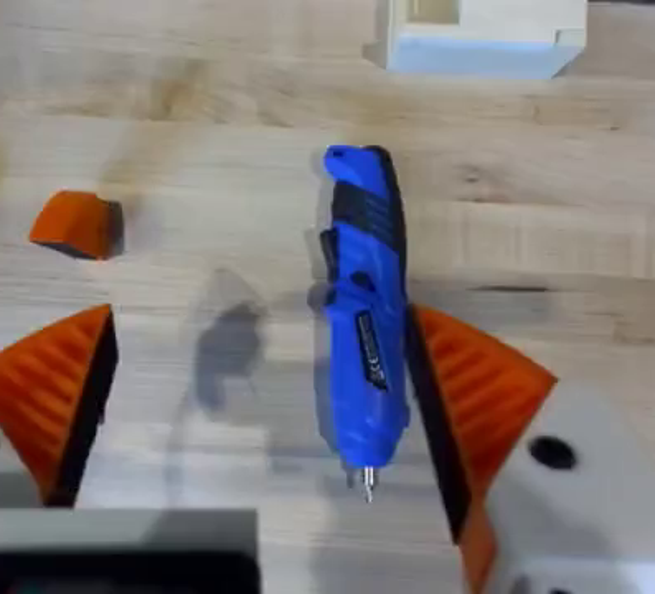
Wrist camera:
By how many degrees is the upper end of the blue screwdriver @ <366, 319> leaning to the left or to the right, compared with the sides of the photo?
1 degree left.
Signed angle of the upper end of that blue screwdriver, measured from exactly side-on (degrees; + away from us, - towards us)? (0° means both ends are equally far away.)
3
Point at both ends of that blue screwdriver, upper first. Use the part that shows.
<364, 144> and <369, 500>
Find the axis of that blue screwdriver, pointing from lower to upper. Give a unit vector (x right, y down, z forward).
[-0.01, -1.00, 0.09]
